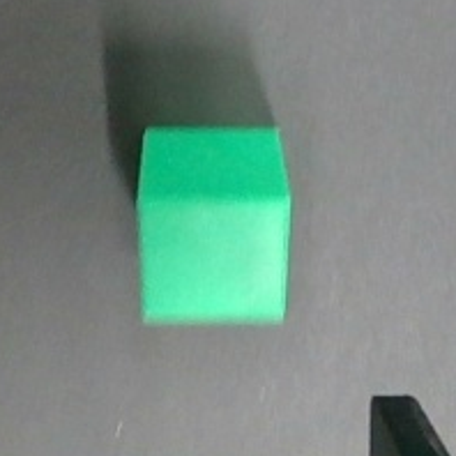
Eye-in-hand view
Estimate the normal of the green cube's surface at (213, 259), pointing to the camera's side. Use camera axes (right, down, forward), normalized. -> x=0.04, y=0.47, z=-0.88
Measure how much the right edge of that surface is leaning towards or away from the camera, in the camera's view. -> away by 2°
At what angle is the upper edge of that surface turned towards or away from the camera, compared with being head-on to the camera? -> towards by 30°
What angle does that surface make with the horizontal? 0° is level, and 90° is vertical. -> 5°
